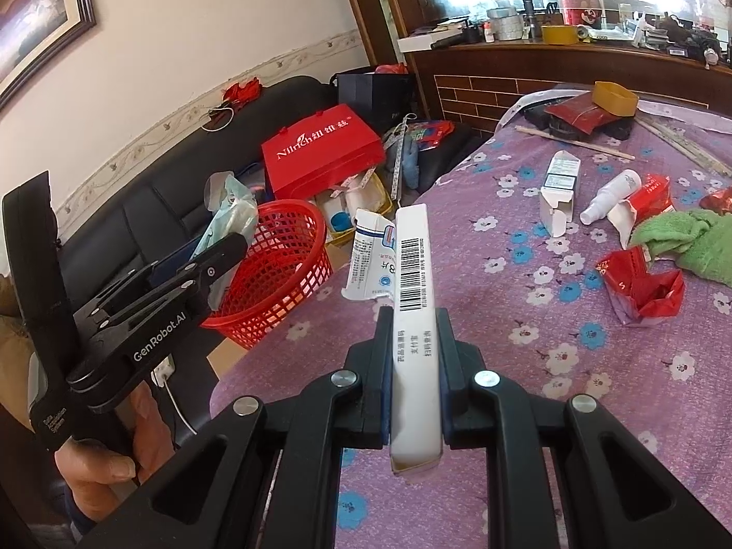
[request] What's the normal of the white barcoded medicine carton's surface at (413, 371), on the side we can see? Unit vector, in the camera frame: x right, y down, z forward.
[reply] [-0.12, -0.64, -0.76]
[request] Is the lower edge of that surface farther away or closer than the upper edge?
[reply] closer
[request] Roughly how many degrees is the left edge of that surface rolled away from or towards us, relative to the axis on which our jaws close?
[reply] away by 1°
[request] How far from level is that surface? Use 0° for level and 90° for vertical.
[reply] 13°
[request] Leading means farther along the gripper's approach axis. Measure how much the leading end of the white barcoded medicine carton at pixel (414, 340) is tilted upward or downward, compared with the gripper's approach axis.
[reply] up by 29°
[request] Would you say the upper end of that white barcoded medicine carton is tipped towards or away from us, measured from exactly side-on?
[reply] away
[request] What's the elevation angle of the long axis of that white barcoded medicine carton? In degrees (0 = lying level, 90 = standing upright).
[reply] 5°
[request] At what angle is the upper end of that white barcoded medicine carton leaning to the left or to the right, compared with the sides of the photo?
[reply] left by 2°
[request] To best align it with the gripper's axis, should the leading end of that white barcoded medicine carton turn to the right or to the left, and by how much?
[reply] turn it right by 1°
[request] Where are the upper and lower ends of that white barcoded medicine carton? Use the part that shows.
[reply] (410, 204) and (418, 473)
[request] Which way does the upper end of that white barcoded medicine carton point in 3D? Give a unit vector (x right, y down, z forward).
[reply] [0.07, -0.78, 0.62]
